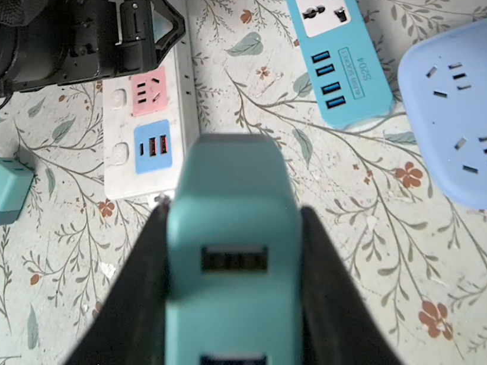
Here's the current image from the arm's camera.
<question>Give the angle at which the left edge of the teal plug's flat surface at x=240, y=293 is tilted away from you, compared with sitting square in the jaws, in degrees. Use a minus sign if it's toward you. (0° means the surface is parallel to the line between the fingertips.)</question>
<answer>2</answer>
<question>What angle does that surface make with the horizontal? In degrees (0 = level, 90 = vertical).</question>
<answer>28 degrees.</answer>
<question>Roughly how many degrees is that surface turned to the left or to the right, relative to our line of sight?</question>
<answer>1 degree to the left.</answer>
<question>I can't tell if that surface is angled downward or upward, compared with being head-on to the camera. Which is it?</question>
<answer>Downward.</answer>
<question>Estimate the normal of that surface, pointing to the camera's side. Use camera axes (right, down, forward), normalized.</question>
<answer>[0.00, 0.36, -0.93]</answer>
